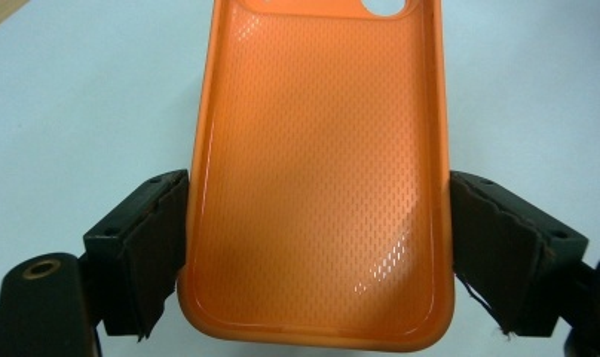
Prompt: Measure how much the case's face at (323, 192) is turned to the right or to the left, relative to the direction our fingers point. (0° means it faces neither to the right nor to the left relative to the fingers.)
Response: To the left by 3 deg

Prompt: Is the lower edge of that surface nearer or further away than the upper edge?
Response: Nearer

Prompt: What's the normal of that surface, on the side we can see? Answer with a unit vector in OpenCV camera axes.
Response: [0.01, -0.21, -0.98]

